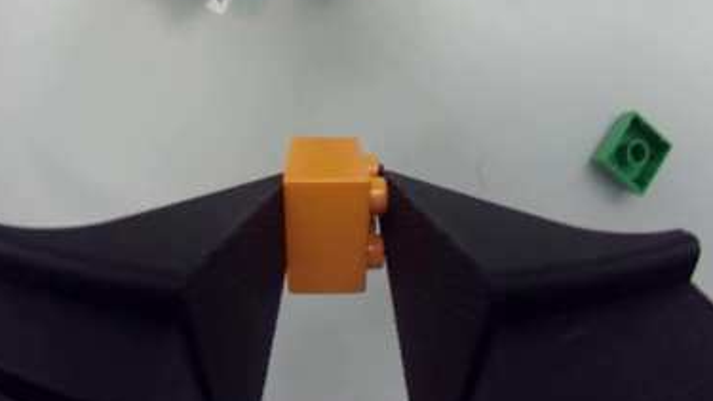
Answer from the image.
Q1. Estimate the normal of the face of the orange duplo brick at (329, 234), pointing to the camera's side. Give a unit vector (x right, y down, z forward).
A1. [0.04, 0.44, -0.90]

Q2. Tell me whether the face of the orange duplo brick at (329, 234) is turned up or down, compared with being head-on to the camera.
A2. Down

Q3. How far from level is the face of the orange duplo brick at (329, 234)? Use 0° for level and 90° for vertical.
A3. 23°

